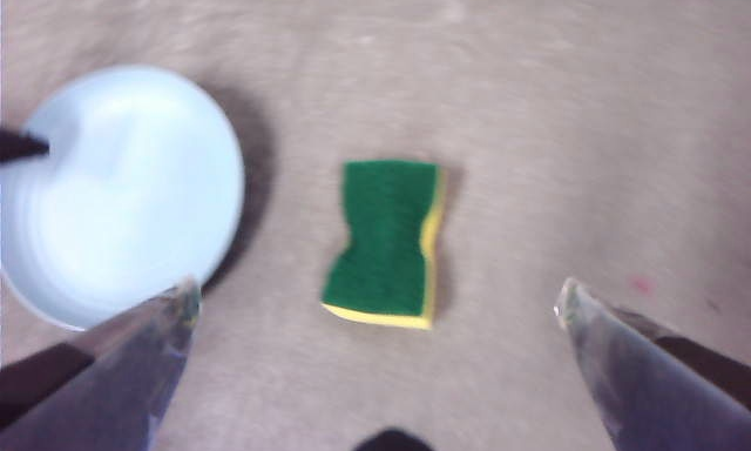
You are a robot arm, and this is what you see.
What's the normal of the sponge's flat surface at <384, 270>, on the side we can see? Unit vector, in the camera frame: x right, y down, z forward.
x=-0.20, y=-0.31, z=-0.93
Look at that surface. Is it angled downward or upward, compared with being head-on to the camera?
upward
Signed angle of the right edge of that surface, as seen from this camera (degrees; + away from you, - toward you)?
-11
